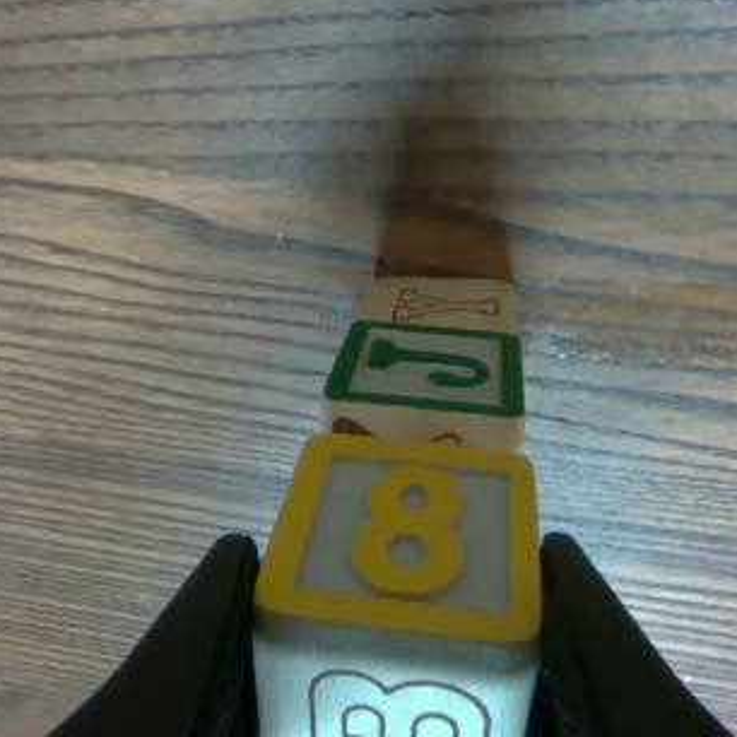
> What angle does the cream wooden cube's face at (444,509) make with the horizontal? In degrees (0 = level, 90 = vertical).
76°
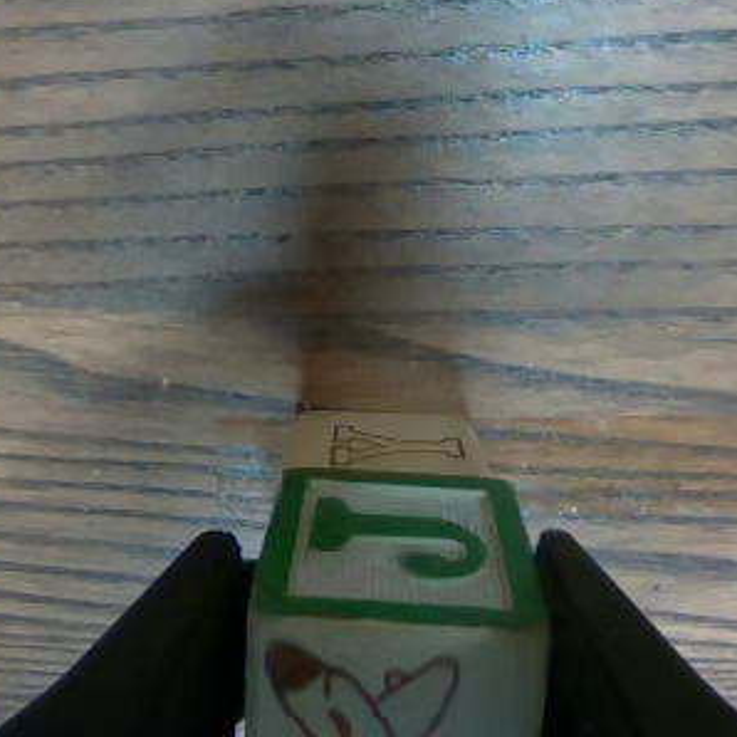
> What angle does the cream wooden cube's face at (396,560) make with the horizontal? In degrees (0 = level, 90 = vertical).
83°
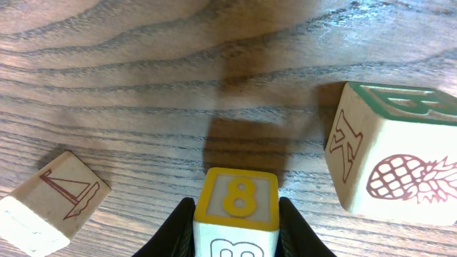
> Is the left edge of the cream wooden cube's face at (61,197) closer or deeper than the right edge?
Closer
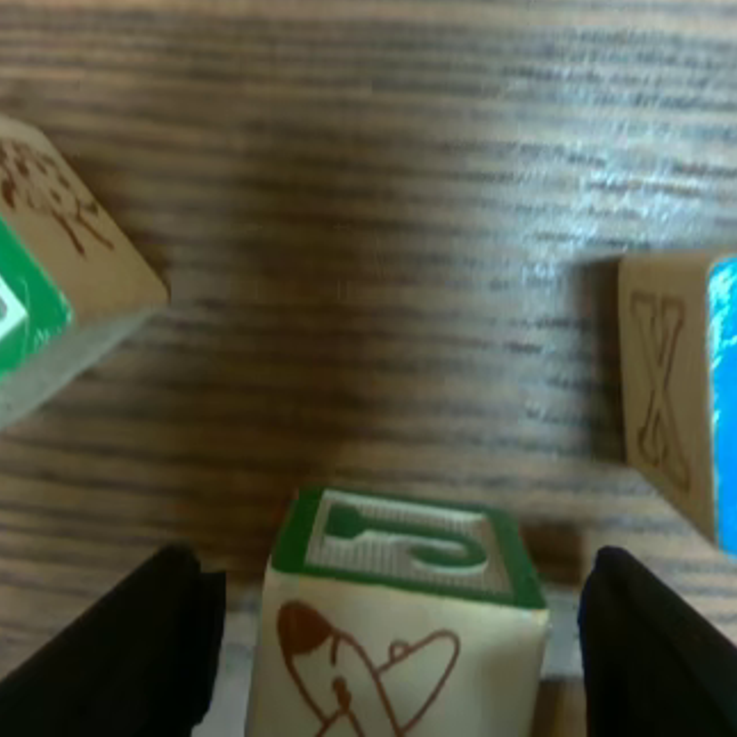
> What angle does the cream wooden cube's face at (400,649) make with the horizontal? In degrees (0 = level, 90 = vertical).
6°
